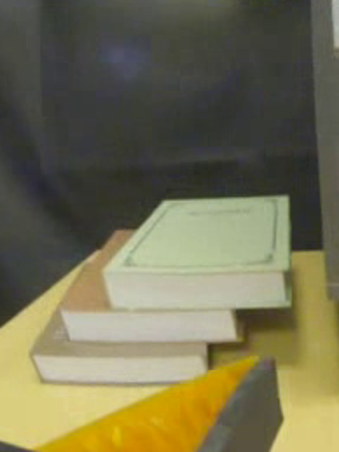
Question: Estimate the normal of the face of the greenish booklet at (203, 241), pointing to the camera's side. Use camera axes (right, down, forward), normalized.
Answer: x=-0.12, y=-0.94, z=-0.32

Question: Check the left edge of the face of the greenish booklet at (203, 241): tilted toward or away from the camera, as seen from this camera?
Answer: Away from the camera

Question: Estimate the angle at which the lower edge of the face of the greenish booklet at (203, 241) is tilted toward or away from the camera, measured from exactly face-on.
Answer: 69 degrees toward the camera

